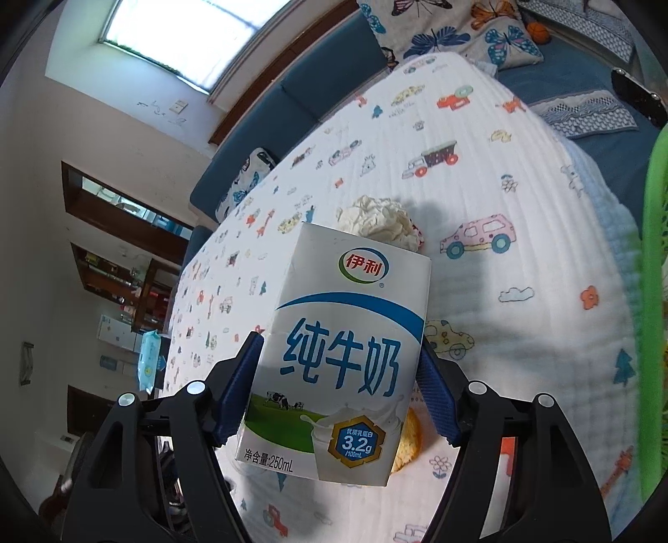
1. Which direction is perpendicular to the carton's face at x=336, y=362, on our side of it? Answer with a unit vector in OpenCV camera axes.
[0.10, -0.34, -0.94]
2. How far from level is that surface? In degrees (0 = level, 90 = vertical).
50 deg
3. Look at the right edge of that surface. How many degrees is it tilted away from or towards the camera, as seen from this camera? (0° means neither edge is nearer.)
7 deg away from the camera
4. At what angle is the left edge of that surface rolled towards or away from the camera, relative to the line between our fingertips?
6 deg towards the camera
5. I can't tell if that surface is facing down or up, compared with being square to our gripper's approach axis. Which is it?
Up
